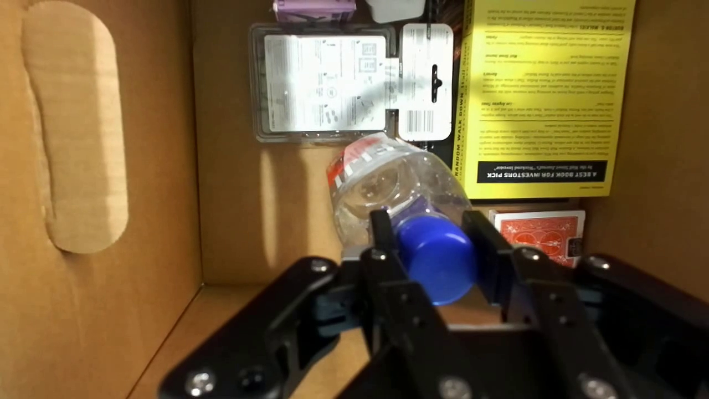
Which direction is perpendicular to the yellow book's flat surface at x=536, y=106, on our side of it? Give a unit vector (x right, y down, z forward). (0.07, 0.20, -0.98)
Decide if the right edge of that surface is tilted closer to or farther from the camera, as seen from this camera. farther
